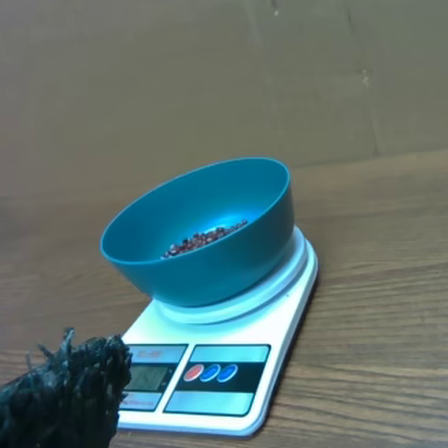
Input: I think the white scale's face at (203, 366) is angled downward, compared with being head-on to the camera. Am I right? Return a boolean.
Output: false
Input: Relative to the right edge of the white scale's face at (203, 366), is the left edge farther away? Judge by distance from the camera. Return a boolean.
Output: true
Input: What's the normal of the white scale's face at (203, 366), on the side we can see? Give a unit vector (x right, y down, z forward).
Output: [-0.39, -0.77, -0.51]
